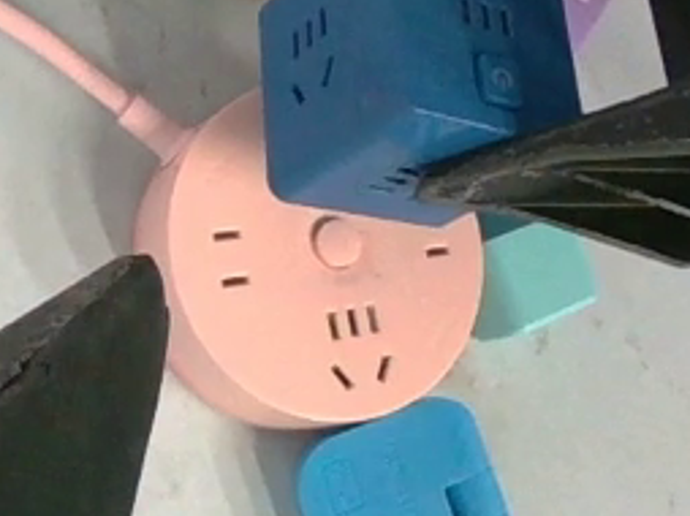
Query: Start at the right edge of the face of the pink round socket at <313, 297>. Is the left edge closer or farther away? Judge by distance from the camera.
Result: Closer.
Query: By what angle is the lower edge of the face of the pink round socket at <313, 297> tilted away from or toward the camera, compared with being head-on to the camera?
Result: Toward by 7 degrees.
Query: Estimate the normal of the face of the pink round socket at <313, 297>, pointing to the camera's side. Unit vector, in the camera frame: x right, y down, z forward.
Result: [0.44, -0.14, -0.89]
